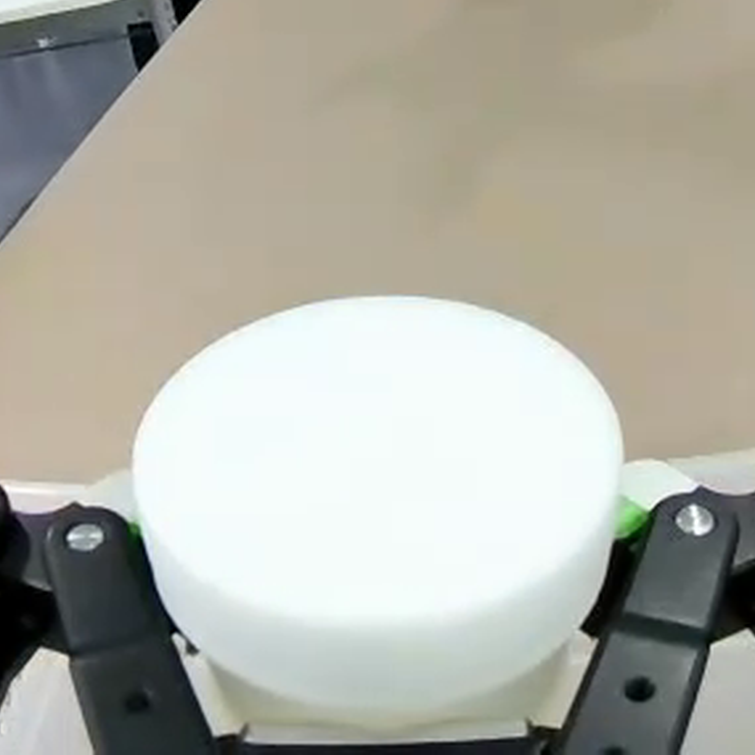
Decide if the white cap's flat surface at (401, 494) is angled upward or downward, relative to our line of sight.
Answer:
up
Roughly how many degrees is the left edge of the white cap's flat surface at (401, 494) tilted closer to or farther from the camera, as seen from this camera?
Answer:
farther by 5 deg
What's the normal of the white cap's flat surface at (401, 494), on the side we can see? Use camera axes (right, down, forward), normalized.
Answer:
[-0.08, -0.71, -0.70]
